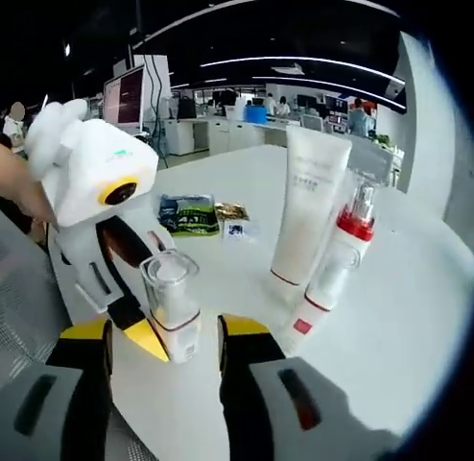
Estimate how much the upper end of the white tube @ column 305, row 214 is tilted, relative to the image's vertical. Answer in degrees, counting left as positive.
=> -14
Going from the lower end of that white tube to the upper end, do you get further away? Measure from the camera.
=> No.
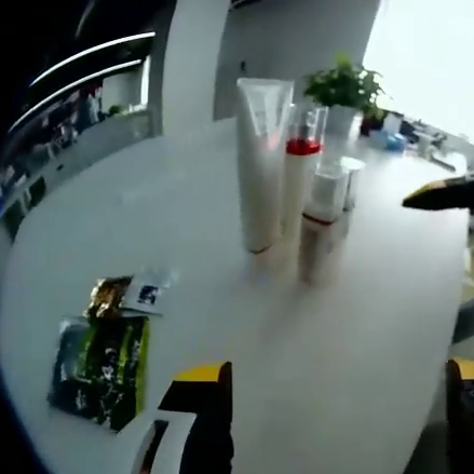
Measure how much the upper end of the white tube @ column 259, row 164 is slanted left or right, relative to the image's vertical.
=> Right by 1 degree.
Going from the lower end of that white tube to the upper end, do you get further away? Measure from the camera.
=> No.
